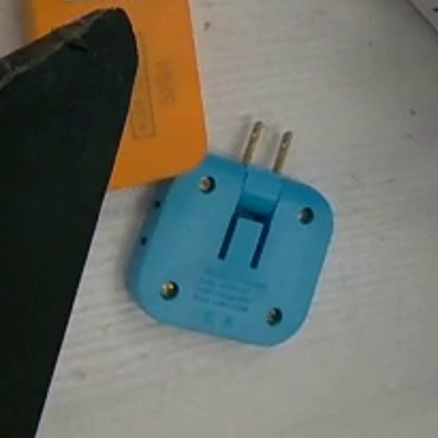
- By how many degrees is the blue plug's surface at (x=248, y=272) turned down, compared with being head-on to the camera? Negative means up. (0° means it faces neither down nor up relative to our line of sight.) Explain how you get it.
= Normal (right, down, forward): x=0.32, y=0.13, z=-0.94
Result: 11
